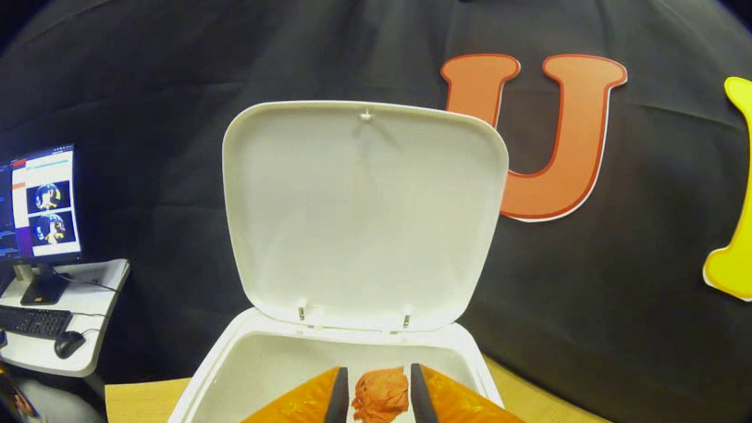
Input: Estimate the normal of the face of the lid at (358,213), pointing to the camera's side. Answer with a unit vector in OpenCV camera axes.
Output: (-0.03, 0.34, -0.94)
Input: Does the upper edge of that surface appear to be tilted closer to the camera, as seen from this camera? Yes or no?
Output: Yes.
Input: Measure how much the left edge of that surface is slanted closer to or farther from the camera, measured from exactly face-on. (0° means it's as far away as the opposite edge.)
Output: 5° farther.
